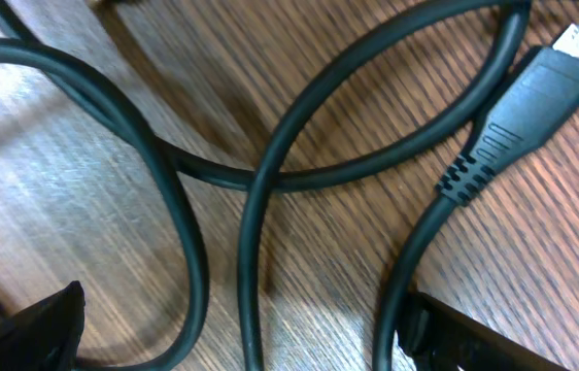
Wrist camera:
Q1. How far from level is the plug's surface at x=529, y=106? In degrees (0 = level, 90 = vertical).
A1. 7 degrees

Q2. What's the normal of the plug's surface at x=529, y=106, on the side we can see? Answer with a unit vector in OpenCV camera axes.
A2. [-0.17, 0.20, -0.97]

